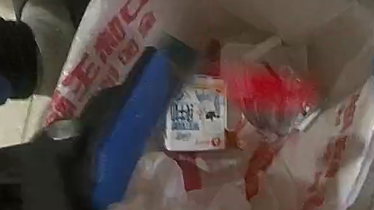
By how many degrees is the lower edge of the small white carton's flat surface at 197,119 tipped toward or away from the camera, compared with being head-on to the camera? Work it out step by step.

Normal (right, down, forward): (0.16, 0.00, -0.99)
Result: away by 2°

